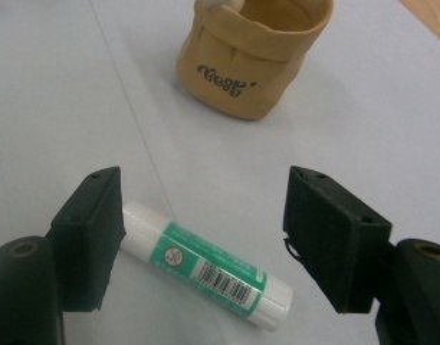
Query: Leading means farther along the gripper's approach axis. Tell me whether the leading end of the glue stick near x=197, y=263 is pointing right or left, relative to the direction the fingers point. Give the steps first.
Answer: Ends: left x=117, y=218; right x=287, y=314
Axis, right to left (right, down, forward): [-0.89, -0.46, 0.03]
Fingers: [-0.14, -0.31, 0.94]
Result: left
